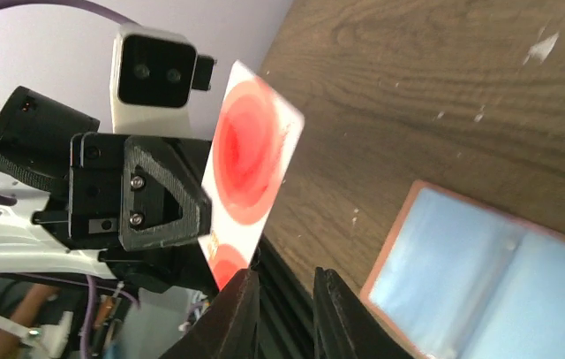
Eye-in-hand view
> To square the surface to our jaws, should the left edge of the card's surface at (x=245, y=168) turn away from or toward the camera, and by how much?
turn it toward the camera by 54°
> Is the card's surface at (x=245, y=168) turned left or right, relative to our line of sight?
left
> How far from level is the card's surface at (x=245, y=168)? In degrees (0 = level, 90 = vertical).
21°
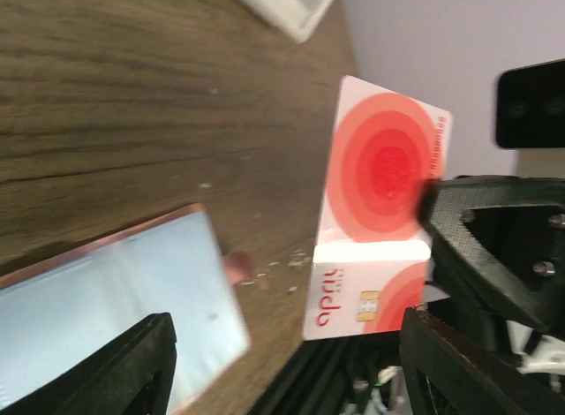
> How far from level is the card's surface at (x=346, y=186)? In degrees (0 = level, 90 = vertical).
37°
